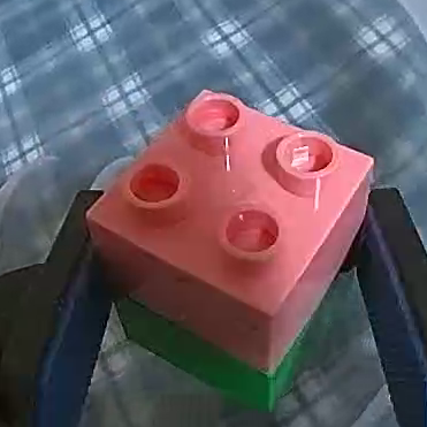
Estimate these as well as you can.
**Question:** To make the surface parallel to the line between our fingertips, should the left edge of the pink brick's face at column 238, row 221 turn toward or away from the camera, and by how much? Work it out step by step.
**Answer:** Normal (right, down, forward): (-0.10, -0.46, -0.88)
Line between the fingertips: (1.00, 0.01, -0.04)
Result: turn it toward the camera by 4 degrees

